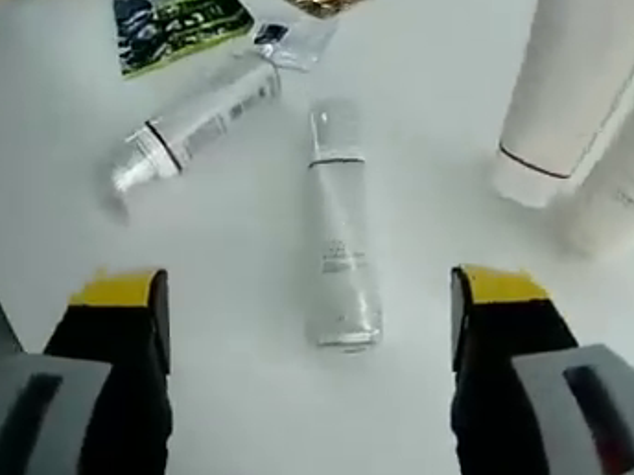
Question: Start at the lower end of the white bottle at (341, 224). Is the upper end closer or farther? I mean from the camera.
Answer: Farther.

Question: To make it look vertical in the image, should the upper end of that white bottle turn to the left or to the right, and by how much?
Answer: Turn it right by 3 degrees.

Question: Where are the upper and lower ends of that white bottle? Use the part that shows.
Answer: (333, 98) and (347, 349)

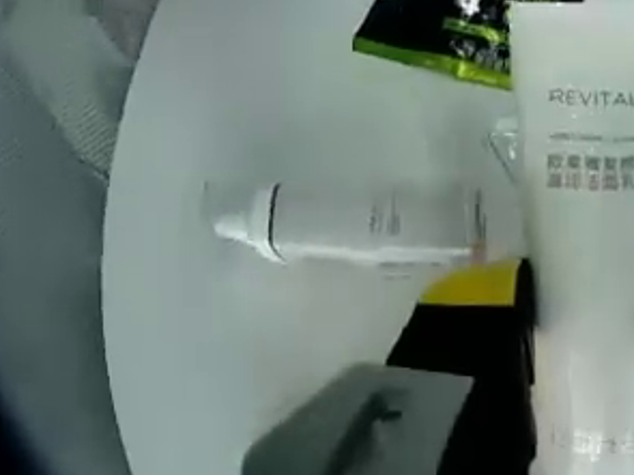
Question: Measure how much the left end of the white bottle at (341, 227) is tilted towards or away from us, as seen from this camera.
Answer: Away by 24 degrees.

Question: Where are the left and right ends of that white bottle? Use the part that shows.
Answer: (207, 213) and (480, 229)

